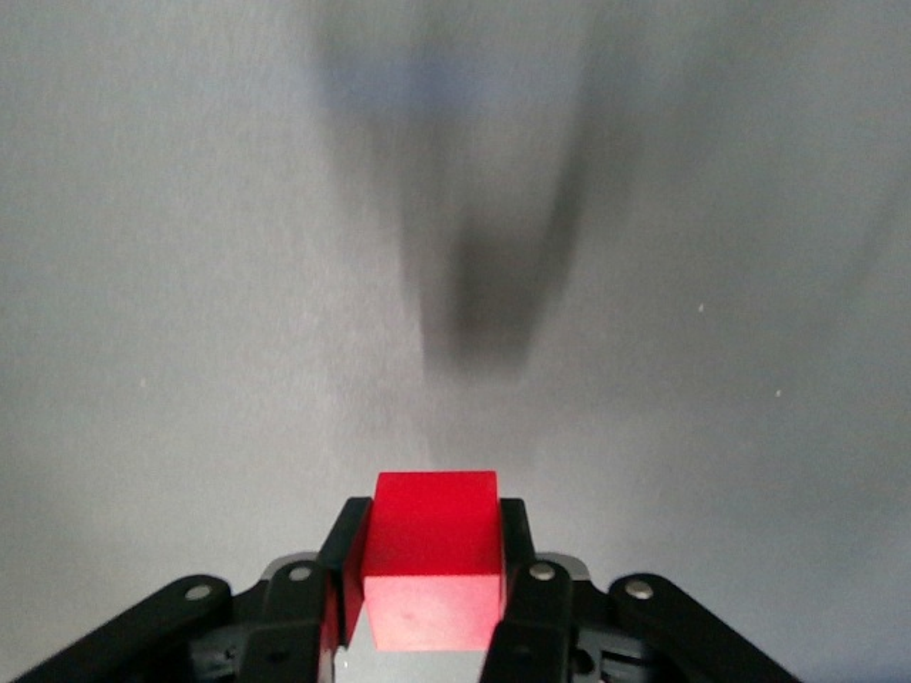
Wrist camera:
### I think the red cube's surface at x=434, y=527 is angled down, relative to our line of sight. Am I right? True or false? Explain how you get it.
Normal (right, down, forward): x=0.01, y=-0.83, z=-0.56
Result: False

